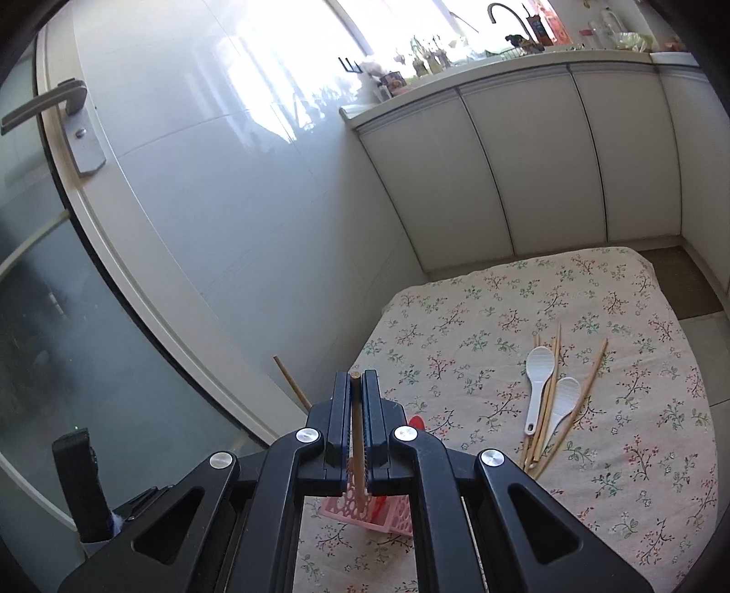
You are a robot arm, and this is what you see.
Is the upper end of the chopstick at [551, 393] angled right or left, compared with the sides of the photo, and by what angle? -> 10 degrees right
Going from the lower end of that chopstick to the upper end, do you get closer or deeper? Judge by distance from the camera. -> deeper
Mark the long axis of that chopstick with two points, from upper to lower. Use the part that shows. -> [559, 323] and [534, 462]
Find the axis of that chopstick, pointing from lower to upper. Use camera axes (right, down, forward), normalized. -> [0.51, -0.61, 0.60]
